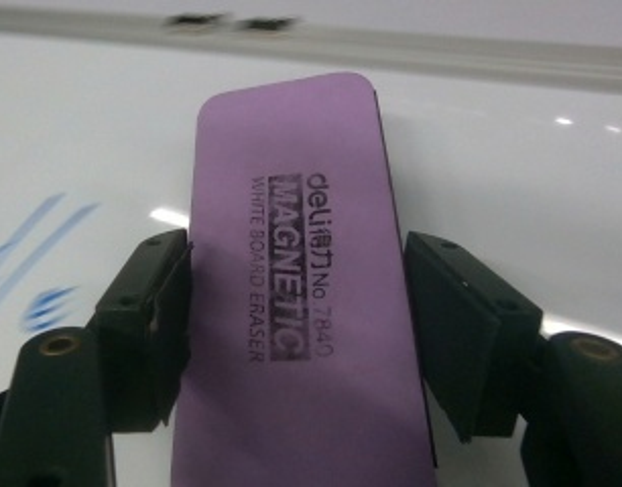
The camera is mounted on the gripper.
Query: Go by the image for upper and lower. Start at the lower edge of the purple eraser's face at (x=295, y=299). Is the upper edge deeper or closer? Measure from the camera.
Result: deeper
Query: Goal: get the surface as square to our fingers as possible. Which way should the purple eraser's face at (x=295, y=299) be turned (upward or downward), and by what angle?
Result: turn it down by 40°
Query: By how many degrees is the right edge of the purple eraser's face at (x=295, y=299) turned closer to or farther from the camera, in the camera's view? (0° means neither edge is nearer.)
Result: closer by 6°
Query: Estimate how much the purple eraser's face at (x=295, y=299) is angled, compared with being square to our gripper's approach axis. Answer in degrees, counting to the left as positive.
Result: 15
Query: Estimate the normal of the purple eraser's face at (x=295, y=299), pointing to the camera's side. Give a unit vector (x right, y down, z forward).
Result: [-0.07, -0.38, -0.92]
